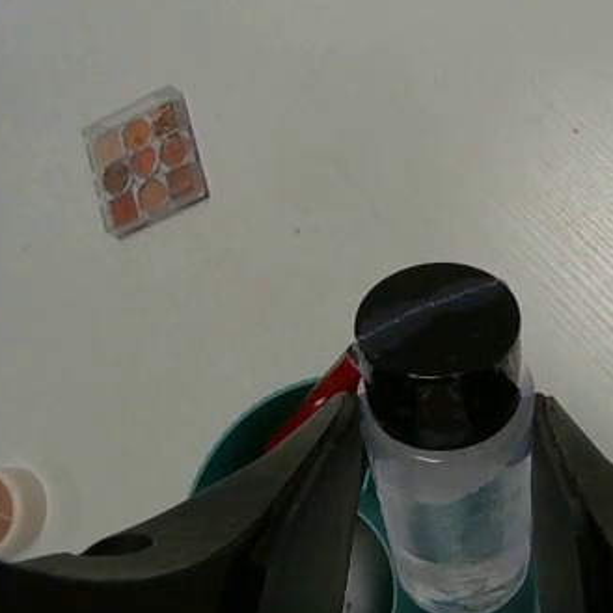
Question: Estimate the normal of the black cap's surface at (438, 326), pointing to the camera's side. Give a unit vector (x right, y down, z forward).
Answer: (-0.14, -0.69, -0.71)

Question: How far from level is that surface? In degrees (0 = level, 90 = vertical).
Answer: 39°.

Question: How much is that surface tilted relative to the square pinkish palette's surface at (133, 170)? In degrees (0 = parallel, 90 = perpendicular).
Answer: 40°.

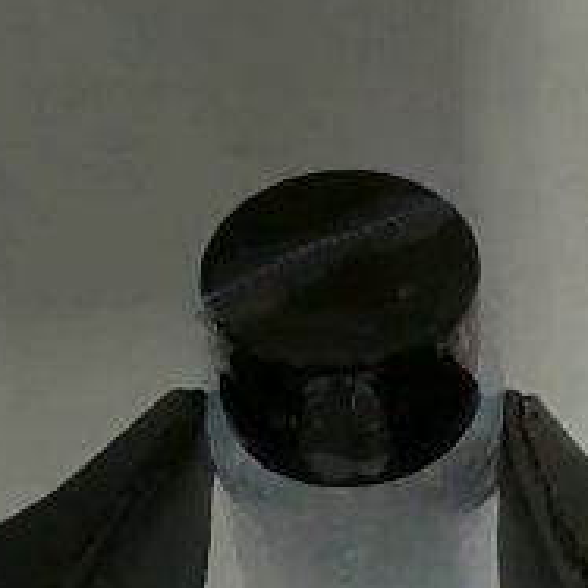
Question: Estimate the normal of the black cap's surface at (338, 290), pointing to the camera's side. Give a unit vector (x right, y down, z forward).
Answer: (-0.11, -0.57, -0.81)

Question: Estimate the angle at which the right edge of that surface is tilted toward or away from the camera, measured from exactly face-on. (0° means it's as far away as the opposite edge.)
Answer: Toward the camera by 6°.

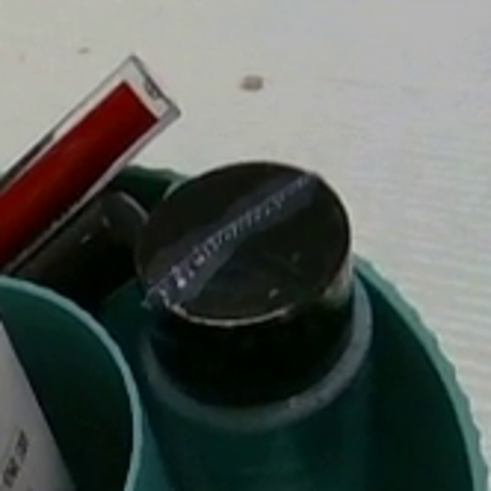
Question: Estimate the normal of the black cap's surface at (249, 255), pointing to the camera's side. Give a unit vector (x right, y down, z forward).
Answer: (-0.12, -0.63, -0.77)

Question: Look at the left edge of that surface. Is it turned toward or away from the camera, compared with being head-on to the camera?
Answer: Away from the camera.

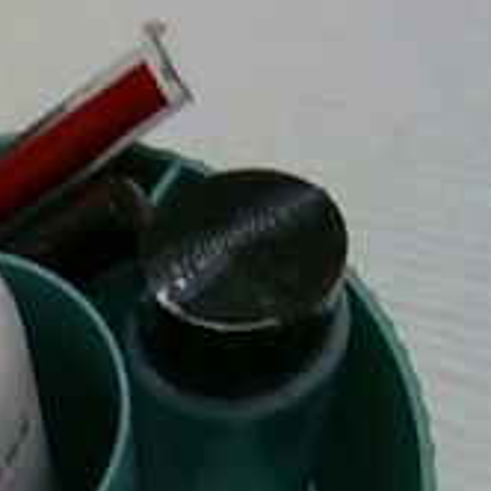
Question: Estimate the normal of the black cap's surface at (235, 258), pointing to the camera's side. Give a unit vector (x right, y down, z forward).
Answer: (0.02, -0.55, -0.83)

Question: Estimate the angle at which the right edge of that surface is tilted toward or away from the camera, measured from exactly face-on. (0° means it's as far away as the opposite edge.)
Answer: Away from the camera by 1°.

